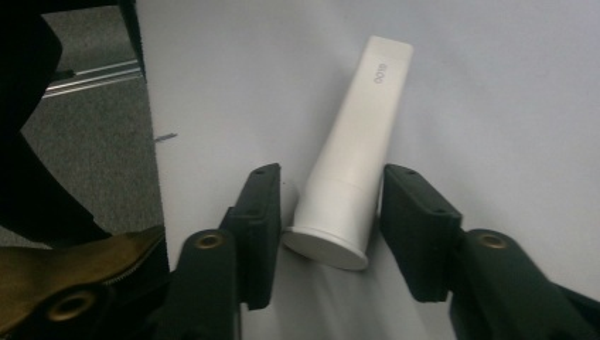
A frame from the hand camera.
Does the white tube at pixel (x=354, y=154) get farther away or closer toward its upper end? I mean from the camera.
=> farther away
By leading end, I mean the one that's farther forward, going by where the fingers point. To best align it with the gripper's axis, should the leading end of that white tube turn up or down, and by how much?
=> turn it down by 42°
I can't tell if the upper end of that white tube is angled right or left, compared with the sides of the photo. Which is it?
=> right
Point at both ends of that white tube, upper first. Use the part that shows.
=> (x=389, y=40) and (x=321, y=262)
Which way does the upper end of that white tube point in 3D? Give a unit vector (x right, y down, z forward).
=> (0.33, -0.82, 0.47)
